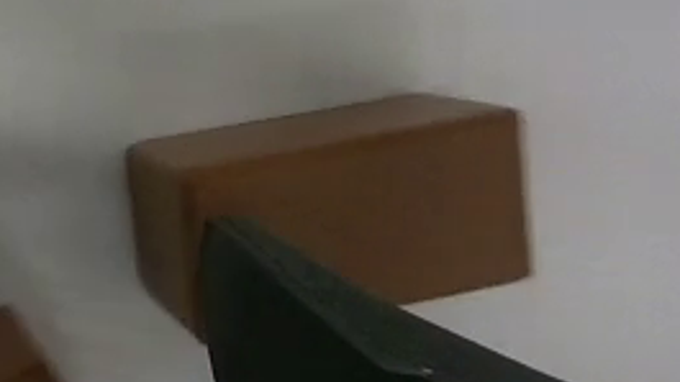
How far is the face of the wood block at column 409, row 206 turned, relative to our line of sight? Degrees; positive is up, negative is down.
-14

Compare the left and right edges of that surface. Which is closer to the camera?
the left edge

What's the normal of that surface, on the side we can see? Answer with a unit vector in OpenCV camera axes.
(0.46, 0.20, -0.87)

